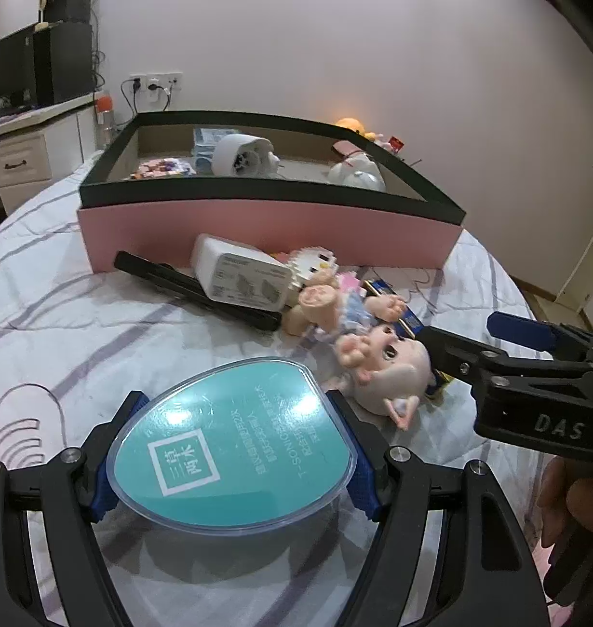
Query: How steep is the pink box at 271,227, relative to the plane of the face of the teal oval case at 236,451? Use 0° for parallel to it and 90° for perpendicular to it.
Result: 2°
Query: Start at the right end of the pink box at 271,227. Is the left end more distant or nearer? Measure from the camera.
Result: nearer
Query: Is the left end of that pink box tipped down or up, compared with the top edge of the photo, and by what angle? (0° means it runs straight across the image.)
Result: up by 3°
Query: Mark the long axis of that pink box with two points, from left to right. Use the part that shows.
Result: 78,232 and 460,250
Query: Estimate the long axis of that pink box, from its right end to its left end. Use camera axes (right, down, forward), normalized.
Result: [-0.93, 0.03, -0.38]
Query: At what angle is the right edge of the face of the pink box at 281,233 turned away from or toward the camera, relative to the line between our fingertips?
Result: away by 8°
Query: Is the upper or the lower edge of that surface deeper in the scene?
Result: lower
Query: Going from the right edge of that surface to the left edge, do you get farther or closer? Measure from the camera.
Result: closer
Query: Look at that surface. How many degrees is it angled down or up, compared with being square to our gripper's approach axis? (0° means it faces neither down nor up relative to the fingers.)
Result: down by 32°
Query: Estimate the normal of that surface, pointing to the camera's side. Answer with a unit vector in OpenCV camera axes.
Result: [0.28, 0.72, -0.63]
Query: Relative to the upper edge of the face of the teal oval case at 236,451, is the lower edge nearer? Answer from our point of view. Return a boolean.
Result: true
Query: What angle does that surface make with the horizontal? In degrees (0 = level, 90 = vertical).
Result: 4°
